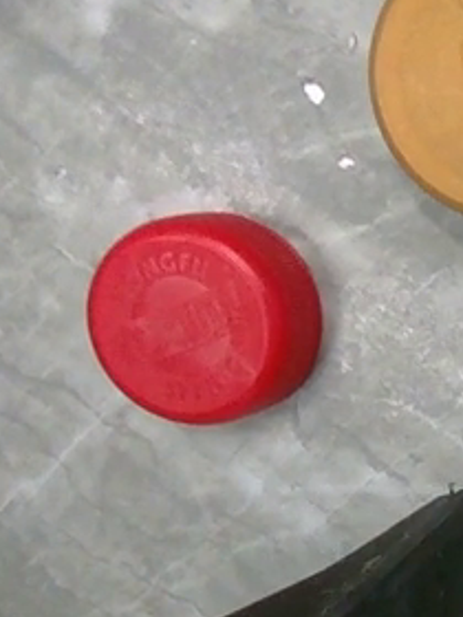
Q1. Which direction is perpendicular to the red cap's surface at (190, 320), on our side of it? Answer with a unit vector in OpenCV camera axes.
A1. x=-0.40, y=0.12, z=-0.91

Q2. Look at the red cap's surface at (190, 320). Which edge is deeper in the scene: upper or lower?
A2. the lower edge

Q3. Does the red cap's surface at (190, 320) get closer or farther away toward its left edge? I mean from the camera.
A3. farther away

